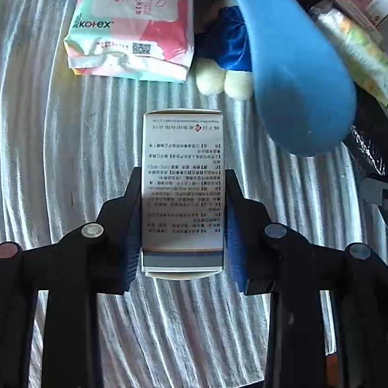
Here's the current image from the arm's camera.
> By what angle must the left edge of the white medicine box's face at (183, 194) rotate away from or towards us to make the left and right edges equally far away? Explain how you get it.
Normal (right, down, forward): x=0.04, y=0.02, z=-1.00
Result: 0°
